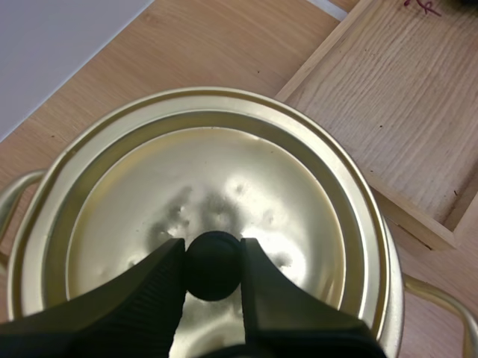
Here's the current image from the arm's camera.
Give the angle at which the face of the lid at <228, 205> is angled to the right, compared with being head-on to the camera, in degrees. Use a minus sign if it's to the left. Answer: -2
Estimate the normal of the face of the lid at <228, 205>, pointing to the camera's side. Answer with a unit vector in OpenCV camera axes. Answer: [0.00, -0.18, -0.98]
